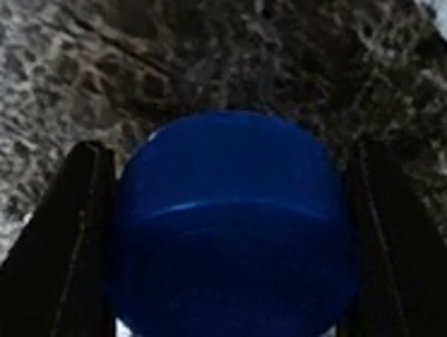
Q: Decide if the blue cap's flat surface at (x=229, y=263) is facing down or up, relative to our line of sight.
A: Down.
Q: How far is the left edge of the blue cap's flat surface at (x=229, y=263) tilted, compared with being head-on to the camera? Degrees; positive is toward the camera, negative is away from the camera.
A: -1
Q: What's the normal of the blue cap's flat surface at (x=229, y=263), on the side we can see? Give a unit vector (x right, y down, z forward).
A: [-0.01, 0.51, -0.86]
